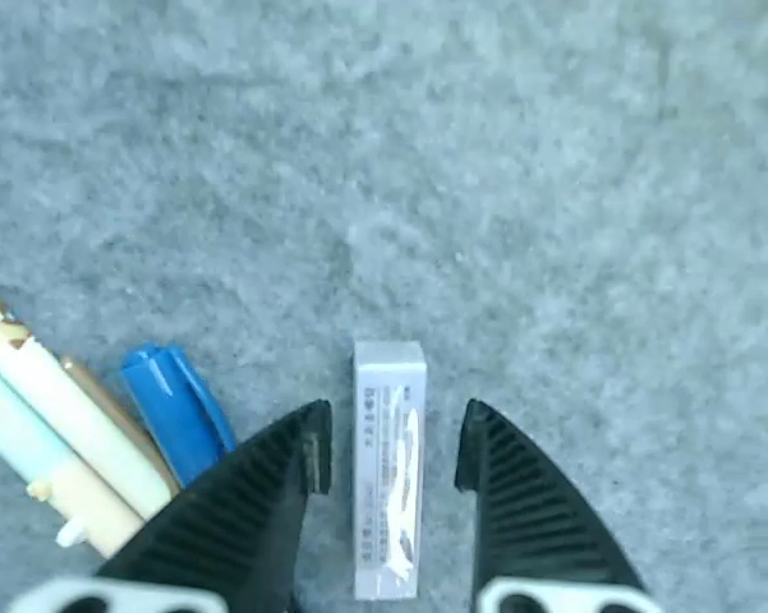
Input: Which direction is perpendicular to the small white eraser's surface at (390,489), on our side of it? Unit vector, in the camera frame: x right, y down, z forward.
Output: [0.08, 0.31, -0.95]
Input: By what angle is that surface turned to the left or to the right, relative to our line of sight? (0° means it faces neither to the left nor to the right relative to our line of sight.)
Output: 6 degrees to the right
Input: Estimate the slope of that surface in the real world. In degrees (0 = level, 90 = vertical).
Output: 5 degrees
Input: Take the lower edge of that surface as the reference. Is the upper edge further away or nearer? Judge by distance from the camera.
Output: Nearer
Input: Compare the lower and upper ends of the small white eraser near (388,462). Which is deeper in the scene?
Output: The lower end
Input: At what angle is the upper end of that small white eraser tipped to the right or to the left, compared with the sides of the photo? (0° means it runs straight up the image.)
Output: 1 degree to the right
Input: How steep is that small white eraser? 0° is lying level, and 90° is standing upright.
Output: 3 degrees
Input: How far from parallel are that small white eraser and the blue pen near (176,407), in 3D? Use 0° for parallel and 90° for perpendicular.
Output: 23 degrees
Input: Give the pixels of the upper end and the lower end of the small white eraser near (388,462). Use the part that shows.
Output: (390,340) and (386,600)
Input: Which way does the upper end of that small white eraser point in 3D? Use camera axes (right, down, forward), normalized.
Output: [0.01, -0.95, -0.31]
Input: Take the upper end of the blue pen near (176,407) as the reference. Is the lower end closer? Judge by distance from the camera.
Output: No
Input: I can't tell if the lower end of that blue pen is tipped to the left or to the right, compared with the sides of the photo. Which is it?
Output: To the right
